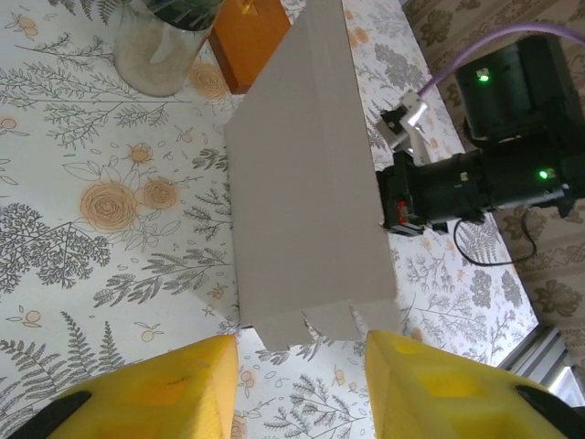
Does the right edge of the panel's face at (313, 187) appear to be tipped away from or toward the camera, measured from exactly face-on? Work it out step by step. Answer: Normal (right, down, forward): (-0.85, -0.01, -0.52)
Result: Toward.
